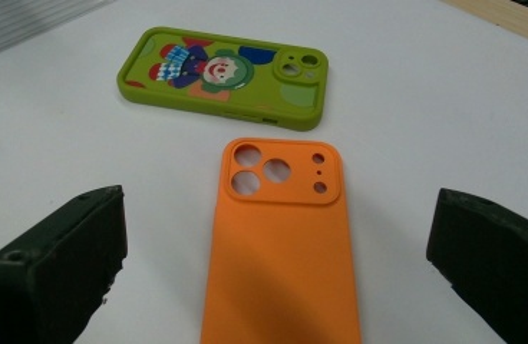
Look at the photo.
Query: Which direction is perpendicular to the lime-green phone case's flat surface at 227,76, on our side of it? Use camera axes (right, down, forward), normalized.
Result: [0.05, -0.51, -0.86]
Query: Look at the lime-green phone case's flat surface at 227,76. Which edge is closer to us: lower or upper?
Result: The lower edge.
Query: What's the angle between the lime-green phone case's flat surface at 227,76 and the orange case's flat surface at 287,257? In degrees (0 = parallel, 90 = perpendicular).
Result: 1 degree.
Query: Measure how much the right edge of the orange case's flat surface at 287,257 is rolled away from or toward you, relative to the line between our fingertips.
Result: 1 degree toward me.
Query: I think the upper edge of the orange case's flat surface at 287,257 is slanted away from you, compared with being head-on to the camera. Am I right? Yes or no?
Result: Yes.
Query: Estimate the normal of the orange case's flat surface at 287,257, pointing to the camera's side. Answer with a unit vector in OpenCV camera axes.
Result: [0.04, -0.50, -0.87]
